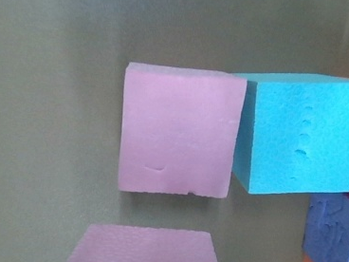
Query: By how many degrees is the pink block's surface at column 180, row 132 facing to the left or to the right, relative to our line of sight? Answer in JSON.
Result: {"direction": "right", "degrees": 6}
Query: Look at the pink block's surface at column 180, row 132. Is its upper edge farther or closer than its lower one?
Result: closer
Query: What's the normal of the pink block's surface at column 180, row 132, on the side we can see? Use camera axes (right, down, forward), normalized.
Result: (0.09, 0.21, -0.97)
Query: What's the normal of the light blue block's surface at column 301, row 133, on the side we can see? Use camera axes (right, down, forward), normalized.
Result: (0.10, 0.21, -0.97)
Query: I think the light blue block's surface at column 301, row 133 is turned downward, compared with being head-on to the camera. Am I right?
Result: yes
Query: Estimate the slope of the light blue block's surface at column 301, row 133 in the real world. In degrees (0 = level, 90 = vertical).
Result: 0 degrees
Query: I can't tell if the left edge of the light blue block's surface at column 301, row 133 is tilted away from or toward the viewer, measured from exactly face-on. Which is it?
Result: toward
